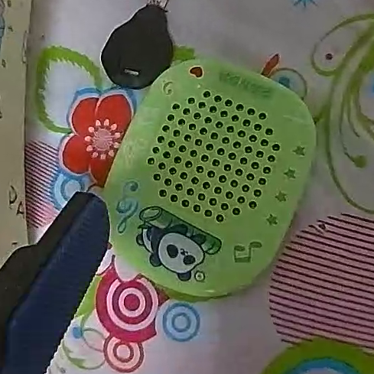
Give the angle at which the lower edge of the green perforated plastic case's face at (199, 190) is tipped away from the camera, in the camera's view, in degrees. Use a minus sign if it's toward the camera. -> -6
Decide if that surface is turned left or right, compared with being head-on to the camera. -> Left.
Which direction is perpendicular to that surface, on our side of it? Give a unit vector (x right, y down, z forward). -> [-0.17, -0.11, -0.98]
